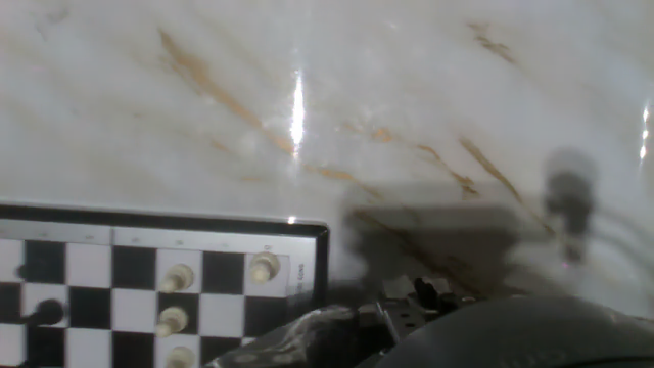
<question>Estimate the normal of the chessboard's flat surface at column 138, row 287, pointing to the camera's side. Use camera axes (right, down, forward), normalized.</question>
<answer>x=0.00, y=0.07, z=-1.00</answer>
